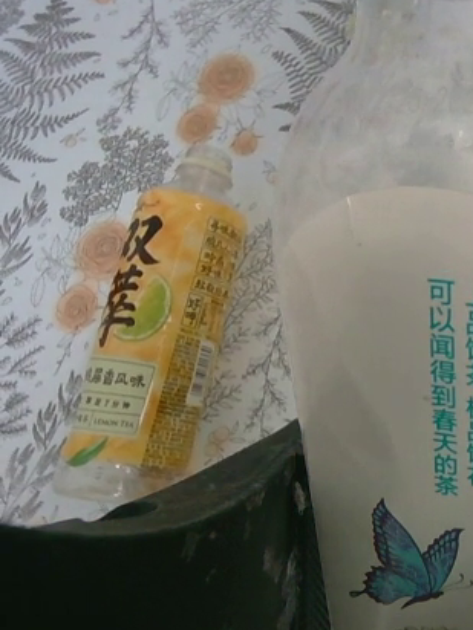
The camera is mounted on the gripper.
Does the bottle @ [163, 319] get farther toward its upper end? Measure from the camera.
Yes
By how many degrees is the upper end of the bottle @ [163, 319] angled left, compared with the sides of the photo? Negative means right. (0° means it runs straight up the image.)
-15
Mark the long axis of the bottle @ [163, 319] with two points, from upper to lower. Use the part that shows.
[210, 146] and [115, 501]
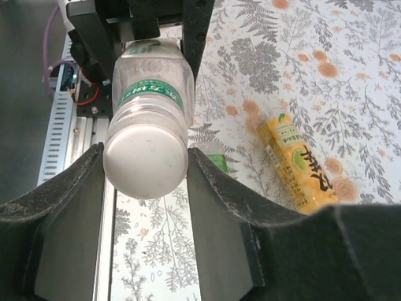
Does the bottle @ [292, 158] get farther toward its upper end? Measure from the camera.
Yes
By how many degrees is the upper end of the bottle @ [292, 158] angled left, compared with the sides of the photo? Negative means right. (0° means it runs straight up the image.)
29
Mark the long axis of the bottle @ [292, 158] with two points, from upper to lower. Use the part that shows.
[266, 112] and [320, 209]
